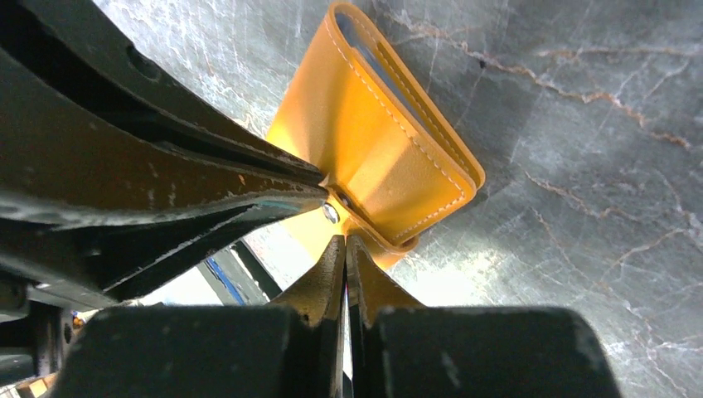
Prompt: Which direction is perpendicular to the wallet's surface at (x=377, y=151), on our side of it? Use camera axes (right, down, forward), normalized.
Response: x=-0.63, y=0.41, z=-0.65

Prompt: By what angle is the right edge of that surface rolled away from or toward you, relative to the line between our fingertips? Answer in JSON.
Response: {"direction": "toward", "degrees": 39}

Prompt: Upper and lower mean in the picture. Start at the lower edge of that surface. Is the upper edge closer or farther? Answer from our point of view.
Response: Closer

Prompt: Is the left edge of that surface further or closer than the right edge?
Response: Further

